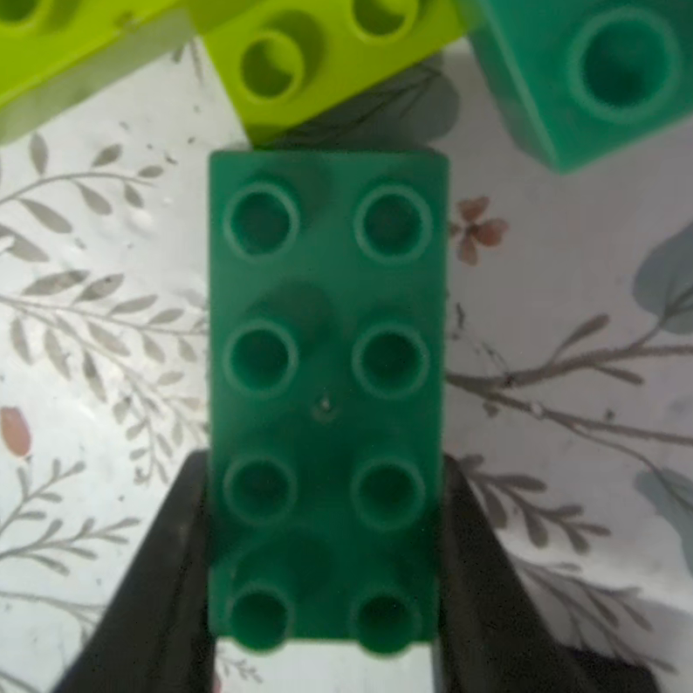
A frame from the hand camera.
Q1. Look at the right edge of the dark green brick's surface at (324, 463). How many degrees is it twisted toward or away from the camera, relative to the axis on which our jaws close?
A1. 0 deg

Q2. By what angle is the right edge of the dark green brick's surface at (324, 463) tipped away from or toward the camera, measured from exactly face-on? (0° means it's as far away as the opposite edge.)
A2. 0 deg

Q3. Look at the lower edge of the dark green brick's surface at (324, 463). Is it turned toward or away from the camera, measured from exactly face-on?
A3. away from the camera

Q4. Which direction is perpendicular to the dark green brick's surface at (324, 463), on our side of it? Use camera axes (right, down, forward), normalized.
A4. [0.03, 0.30, -0.95]

